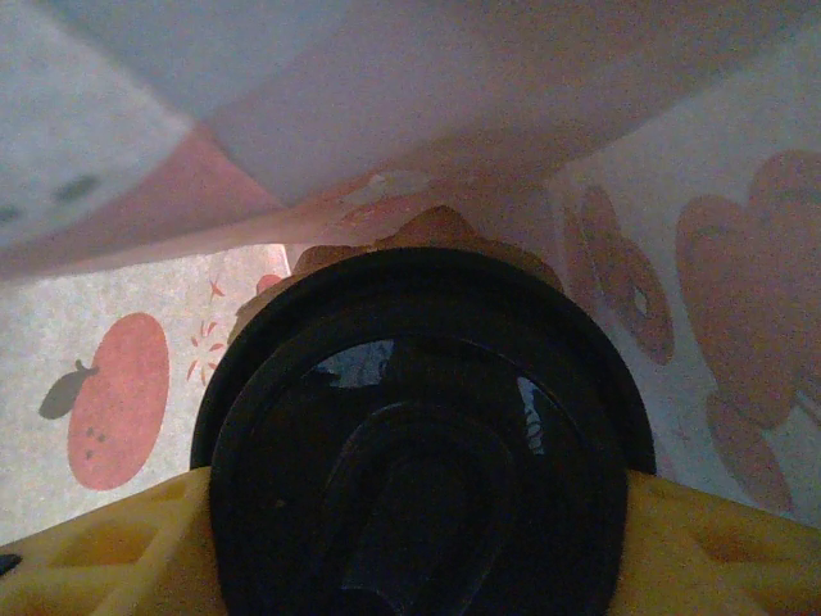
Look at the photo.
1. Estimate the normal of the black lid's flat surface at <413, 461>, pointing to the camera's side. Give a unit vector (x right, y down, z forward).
x=-0.05, y=0.01, z=-1.00
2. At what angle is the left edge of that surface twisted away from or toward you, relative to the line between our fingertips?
Away by 2 deg.
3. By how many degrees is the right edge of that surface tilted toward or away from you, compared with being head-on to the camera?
Toward by 3 deg.
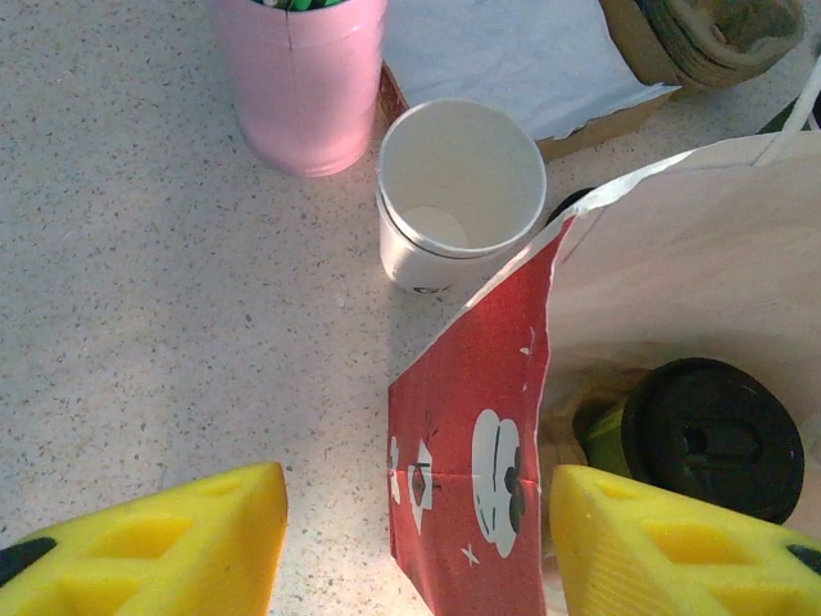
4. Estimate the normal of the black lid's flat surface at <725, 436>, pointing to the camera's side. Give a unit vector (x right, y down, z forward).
x=0.10, y=-0.33, z=-0.94
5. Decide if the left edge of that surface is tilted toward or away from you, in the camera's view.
Toward.
